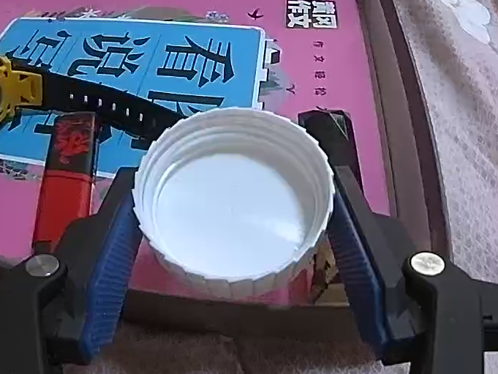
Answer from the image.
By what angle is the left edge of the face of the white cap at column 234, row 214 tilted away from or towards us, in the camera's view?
Away by 4°

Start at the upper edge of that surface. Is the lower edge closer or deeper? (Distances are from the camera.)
Closer

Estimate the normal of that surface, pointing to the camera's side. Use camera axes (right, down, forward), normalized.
x=-0.03, y=-0.52, z=-0.85

